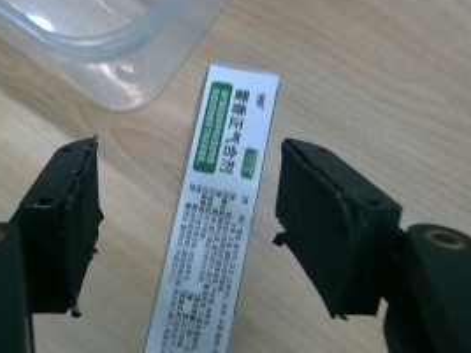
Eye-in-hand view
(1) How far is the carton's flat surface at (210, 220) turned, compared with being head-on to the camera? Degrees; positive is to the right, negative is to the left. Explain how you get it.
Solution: Normal (right, down, forward): x=0.13, y=-0.10, z=-0.99
Result: 4
